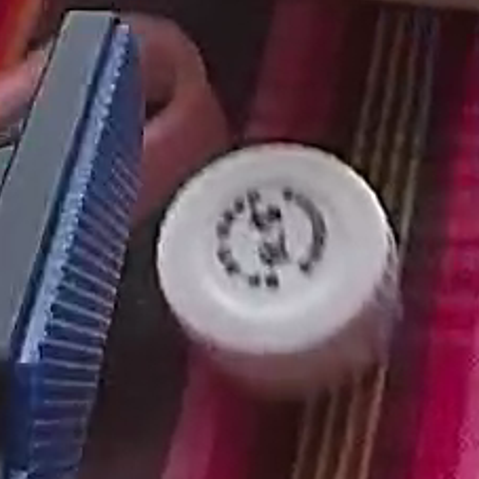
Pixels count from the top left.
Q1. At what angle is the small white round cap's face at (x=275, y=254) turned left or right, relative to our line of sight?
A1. Left by 12 degrees.

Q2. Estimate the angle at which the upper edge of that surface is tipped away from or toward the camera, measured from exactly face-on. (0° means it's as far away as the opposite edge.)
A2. Away by 23 degrees.

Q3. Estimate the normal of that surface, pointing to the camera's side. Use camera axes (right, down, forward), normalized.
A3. x=-0.21, y=-0.40, z=-0.89

